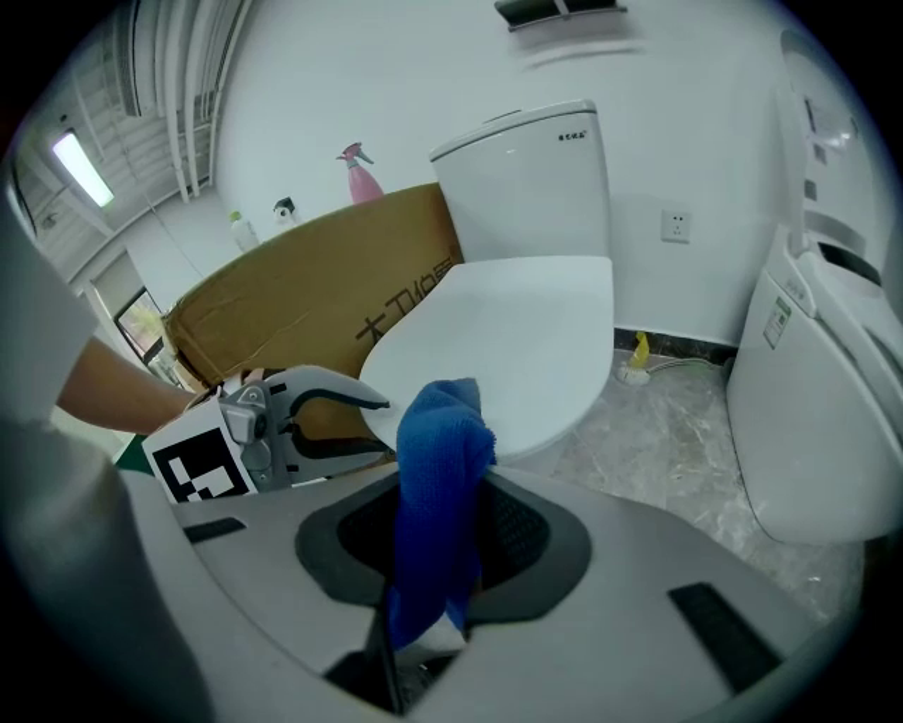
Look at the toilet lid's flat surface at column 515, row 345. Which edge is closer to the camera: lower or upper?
the lower edge
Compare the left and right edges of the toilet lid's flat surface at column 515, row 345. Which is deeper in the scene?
the left edge
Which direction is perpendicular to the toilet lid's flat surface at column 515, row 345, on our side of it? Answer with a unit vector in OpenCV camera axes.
[-0.35, -0.67, -0.65]
